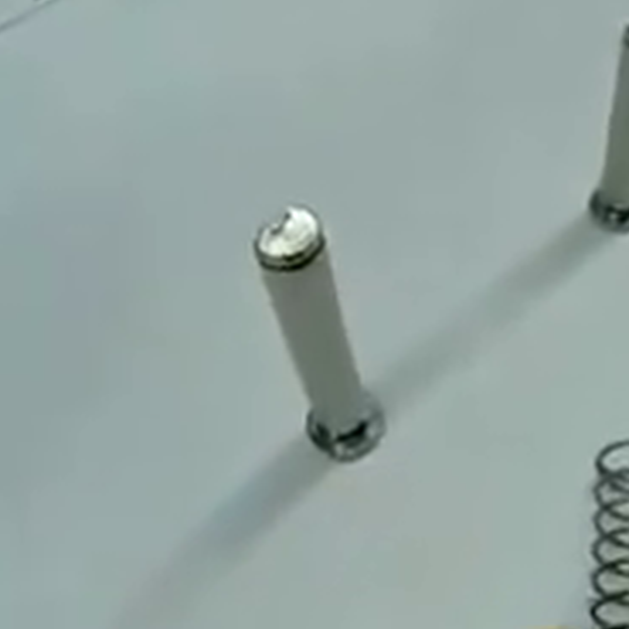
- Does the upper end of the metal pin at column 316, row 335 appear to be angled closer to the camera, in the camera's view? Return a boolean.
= True
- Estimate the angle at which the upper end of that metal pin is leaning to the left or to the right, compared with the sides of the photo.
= Left by 16°.
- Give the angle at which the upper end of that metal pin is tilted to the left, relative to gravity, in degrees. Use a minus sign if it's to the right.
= -1
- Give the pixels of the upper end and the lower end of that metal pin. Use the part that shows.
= column 283, row 211 and column 356, row 457
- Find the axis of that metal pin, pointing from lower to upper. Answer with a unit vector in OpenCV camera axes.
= [-0.18, -0.64, -0.75]
